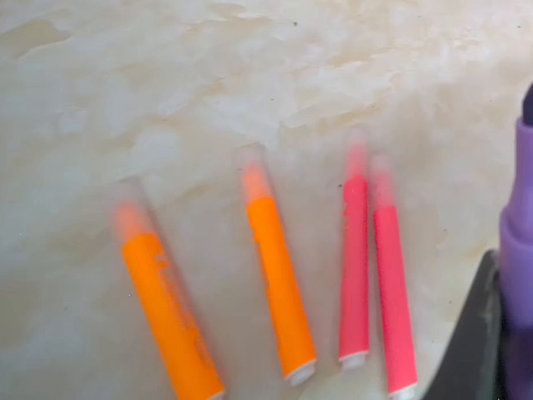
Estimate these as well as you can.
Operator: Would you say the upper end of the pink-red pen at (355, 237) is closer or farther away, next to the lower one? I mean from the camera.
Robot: Farther away.
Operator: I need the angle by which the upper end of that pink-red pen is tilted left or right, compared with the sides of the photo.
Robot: 1 deg right.
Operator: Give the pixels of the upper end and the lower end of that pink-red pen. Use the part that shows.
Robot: (356, 128) and (353, 368)
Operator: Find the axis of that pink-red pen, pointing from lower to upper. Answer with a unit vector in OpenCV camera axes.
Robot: (0.05, -0.91, 0.41)
